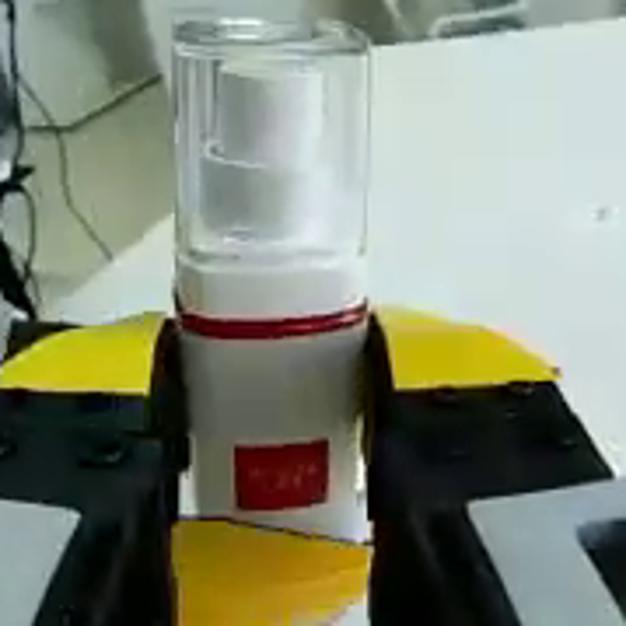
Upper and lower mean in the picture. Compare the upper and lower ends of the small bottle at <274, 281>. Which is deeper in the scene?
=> lower
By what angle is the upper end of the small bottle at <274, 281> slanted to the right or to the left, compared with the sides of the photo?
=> 0°
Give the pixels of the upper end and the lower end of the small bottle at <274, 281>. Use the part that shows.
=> <273, 19> and <275, 539>
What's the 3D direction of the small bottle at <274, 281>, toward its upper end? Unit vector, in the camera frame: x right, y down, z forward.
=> (0.01, -0.90, -0.43)
